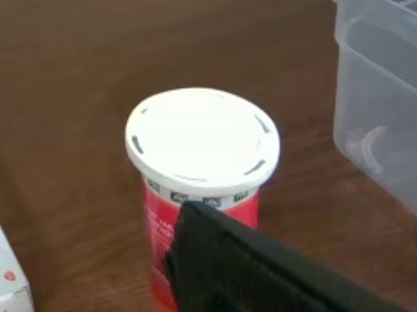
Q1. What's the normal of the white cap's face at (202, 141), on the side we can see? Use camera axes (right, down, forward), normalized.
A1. [0.05, -0.59, -0.80]

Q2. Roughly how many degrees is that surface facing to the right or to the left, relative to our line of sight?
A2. Right by 3°.

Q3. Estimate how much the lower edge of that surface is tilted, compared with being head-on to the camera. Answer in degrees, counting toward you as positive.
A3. 38

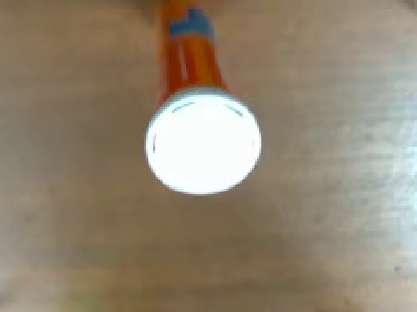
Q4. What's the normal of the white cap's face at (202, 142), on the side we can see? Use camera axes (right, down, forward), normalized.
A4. [0.07, 0.50, -0.86]

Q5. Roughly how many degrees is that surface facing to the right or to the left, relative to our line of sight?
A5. Right by 4°.

